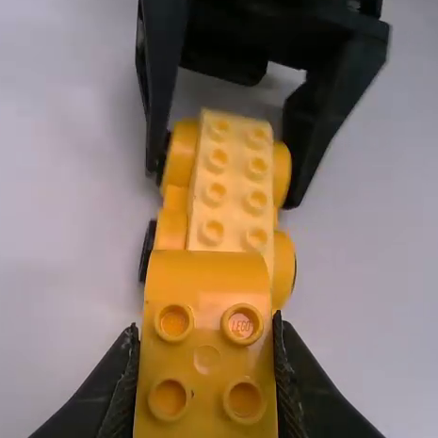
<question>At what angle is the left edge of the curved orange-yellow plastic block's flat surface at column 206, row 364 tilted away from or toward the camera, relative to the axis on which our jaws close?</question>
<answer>0 deg</answer>
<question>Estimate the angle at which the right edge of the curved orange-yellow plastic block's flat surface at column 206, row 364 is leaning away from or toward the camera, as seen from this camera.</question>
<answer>2 deg away</answer>
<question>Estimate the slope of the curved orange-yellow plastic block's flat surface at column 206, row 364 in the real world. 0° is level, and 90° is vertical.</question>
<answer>13 deg</answer>
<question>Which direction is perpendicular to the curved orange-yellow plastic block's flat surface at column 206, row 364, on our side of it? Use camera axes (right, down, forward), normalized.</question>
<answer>x=0.07, y=-0.37, z=-0.93</answer>
